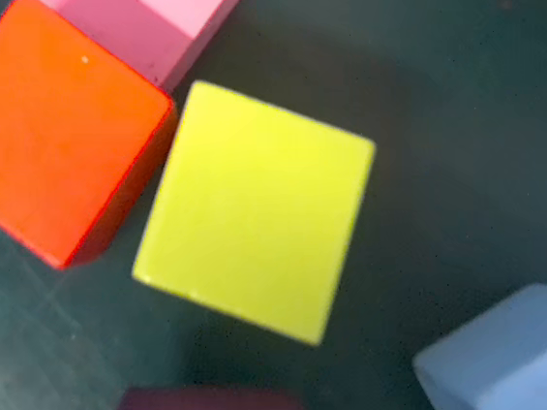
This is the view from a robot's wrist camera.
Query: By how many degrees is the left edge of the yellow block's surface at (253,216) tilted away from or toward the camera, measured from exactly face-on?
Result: 4° toward
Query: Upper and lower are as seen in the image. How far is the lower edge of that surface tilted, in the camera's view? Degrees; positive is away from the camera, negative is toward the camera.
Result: -1
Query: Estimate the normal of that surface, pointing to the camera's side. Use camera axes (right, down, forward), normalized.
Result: x=0.11, y=-0.04, z=-0.99
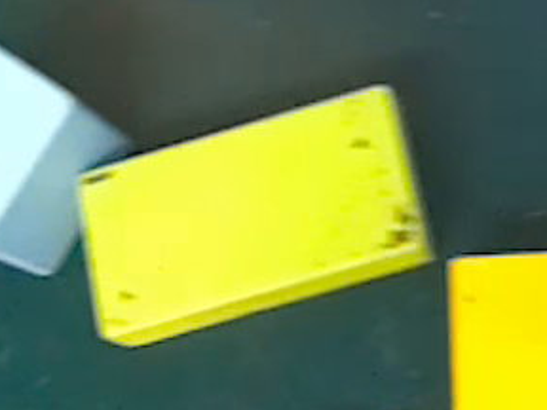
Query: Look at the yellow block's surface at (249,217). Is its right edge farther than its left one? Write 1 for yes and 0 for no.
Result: 0
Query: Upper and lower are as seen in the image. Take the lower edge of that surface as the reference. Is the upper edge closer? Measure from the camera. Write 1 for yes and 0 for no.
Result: 0
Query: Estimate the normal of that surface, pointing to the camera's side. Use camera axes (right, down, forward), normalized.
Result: x=-0.25, y=-0.22, z=-0.94
